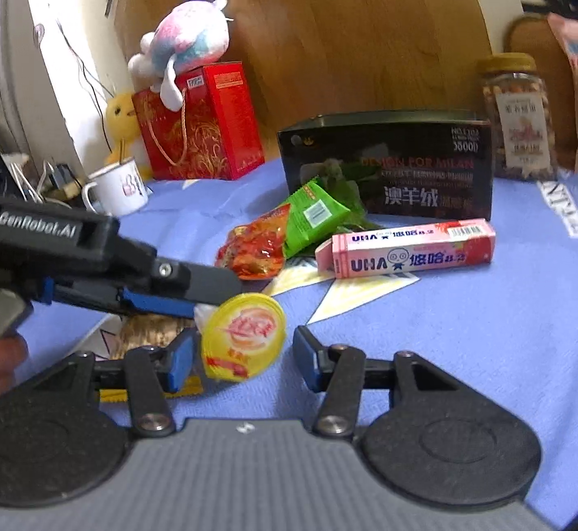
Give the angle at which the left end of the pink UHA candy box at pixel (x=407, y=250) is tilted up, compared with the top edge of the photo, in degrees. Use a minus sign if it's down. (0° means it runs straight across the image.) -7
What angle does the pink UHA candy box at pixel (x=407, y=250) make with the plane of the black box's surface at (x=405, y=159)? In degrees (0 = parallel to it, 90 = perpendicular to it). 21°
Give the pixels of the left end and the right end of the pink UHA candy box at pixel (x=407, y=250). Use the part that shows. (x=316, y=261) and (x=496, y=239)
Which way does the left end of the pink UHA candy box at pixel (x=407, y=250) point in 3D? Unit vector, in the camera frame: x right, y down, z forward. [-0.97, 0.11, 0.21]
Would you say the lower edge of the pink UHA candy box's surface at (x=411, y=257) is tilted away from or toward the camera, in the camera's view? Away from the camera
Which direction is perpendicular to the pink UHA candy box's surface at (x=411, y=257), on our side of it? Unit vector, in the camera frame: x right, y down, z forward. [-0.14, 0.49, -0.86]
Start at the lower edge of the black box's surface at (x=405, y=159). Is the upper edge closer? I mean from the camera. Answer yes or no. Yes
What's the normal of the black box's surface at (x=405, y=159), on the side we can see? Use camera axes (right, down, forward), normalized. [-0.47, 0.51, -0.72]
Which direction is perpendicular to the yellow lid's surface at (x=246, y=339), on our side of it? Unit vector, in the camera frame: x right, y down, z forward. [0.57, 0.32, -0.76]
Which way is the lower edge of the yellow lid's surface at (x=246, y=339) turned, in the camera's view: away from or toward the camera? Away from the camera
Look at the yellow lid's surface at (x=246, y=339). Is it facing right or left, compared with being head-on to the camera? Right
